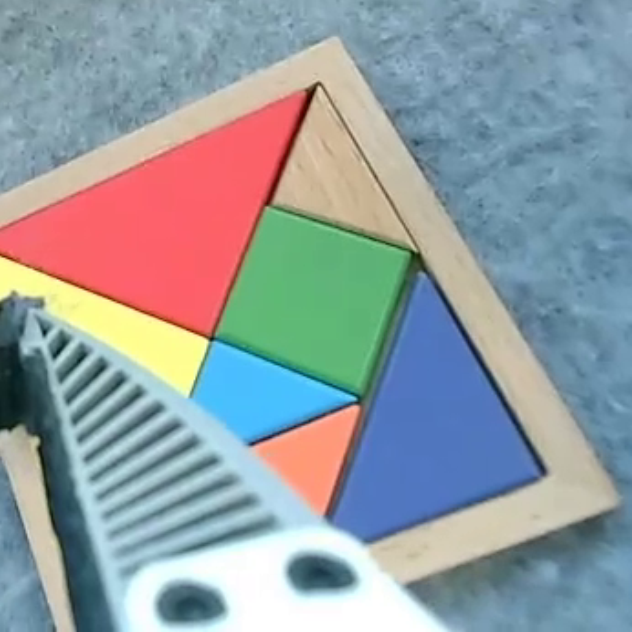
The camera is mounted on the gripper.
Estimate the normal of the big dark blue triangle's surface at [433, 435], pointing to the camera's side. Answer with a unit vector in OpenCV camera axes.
(0.06, -0.17, -0.98)
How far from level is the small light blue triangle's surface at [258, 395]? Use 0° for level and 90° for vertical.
1°.
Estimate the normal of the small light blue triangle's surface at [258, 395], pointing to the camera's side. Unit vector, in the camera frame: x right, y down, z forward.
(0.03, -0.18, -0.98)
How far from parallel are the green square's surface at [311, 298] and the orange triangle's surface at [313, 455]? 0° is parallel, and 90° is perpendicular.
3°.
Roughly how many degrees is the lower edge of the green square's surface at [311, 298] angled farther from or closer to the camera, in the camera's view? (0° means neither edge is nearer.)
Closer to the camera by 12°.
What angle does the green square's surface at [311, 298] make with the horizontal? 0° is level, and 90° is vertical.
1°.
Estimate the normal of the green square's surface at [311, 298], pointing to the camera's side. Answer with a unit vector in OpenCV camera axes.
(0.04, -0.19, -0.98)
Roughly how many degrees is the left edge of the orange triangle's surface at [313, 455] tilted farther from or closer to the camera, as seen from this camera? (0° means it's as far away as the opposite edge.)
Closer to the camera by 4°.
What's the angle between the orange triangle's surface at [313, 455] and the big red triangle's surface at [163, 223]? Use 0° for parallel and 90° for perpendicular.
4°.
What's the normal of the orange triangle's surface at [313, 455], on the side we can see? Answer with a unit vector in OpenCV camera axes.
(0.07, -0.15, -0.99)
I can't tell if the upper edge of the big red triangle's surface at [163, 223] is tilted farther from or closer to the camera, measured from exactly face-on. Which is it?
Farther from the camera.
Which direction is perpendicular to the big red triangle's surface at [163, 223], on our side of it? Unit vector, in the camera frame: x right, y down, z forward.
(0.02, -0.20, -0.98)
